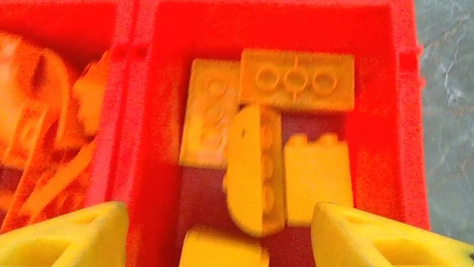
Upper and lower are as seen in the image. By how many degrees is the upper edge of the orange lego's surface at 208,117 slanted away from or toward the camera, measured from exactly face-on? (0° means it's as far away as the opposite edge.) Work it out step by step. Normal (right, down, forward): (-0.06, -0.10, -0.99)
Result: Away from the camera by 8 deg
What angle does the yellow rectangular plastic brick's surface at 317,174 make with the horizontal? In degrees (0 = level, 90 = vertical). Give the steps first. Normal (right, down, forward): (-0.05, -0.15, -0.99)
Up: (-0.07, -0.14, -0.99)
Result: 1 deg
